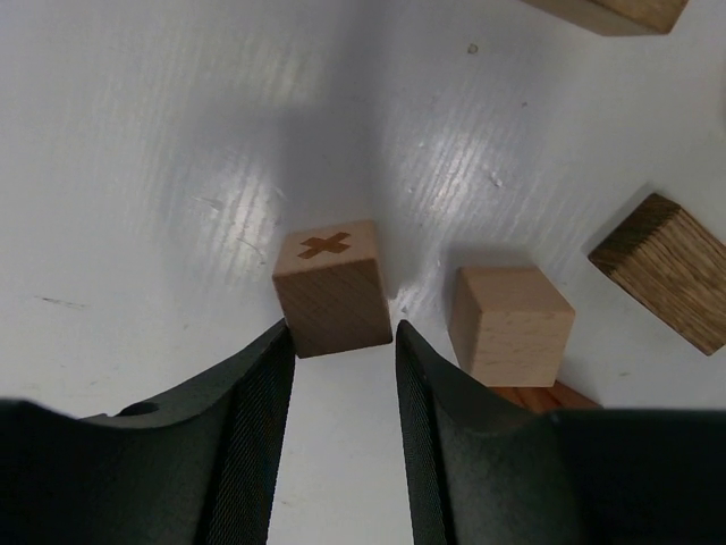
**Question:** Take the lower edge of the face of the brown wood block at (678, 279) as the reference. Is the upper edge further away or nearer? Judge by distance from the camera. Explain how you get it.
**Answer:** Normal (right, down, forward): [0.02, 0.47, -0.88]
Result: Nearer

